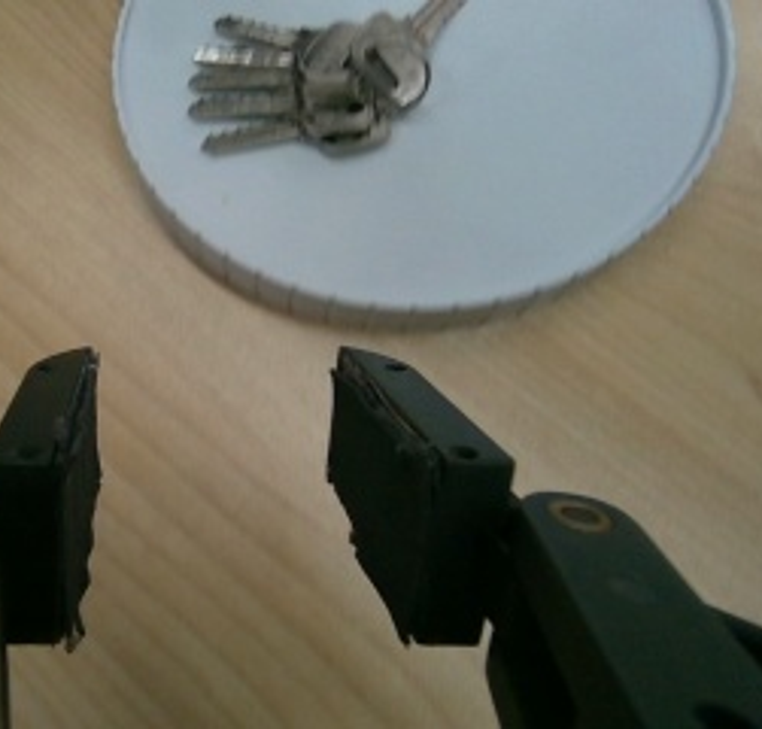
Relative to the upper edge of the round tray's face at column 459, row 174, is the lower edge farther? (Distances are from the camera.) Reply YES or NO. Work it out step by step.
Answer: Normal (right, down, forward): (0.18, -0.32, -0.93)
Result: NO
